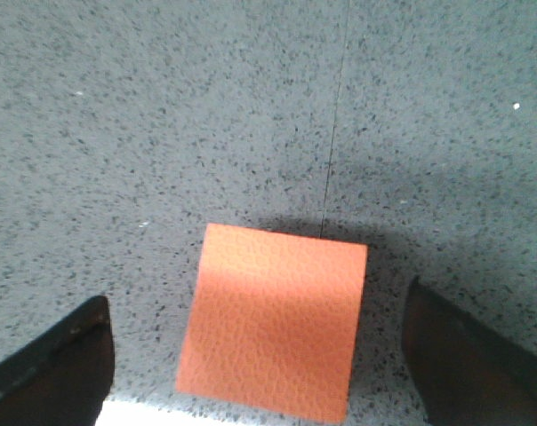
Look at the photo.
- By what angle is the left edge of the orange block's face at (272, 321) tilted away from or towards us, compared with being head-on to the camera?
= 5 deg away
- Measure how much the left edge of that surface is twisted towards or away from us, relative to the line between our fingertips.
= 6 deg away
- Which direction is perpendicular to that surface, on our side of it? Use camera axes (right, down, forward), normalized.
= [-0.09, -0.28, -0.95]
